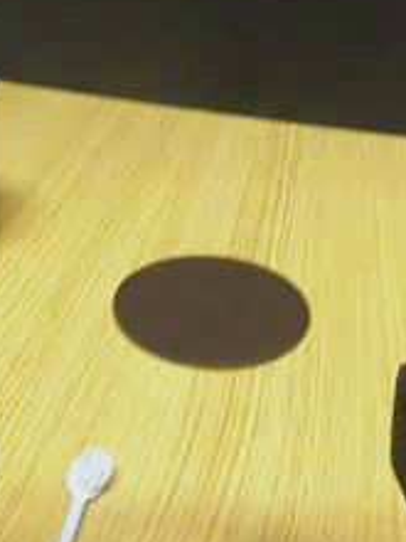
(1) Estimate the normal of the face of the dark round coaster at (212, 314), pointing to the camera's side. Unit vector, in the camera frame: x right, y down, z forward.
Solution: (0.09, -0.79, -0.61)
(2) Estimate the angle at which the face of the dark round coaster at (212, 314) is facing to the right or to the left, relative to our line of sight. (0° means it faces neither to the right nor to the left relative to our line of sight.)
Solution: 8° right.
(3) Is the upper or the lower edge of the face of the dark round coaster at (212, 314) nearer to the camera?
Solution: Lower.
